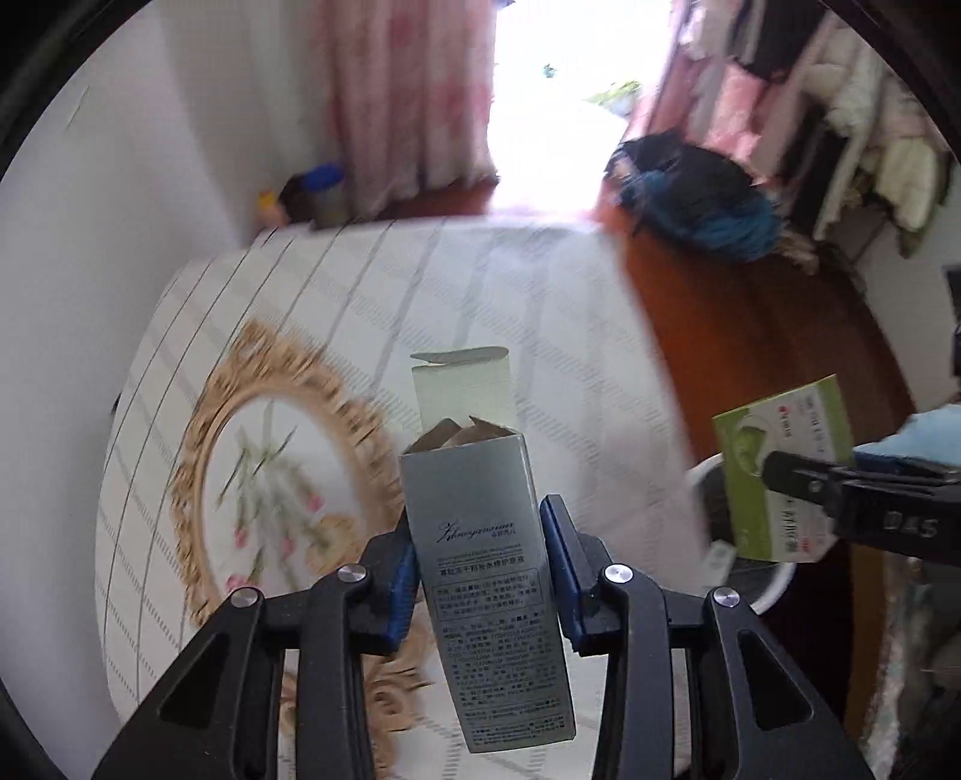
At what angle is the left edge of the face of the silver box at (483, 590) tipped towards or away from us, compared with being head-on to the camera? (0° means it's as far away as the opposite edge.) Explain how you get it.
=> Normal (right, down, forward): x=-0.03, y=-0.27, z=-0.96
Result: Away by 2°
